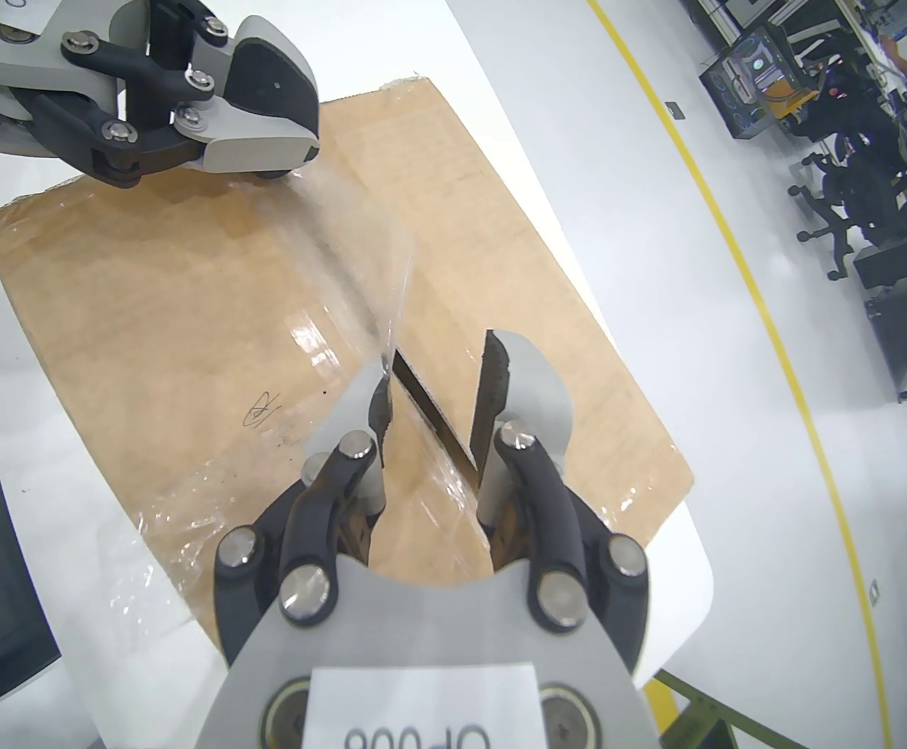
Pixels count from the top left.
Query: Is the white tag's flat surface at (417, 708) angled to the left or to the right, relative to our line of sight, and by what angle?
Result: 3° left
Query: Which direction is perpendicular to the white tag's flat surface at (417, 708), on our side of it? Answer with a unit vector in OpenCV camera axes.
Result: (0.01, -0.75, -0.66)
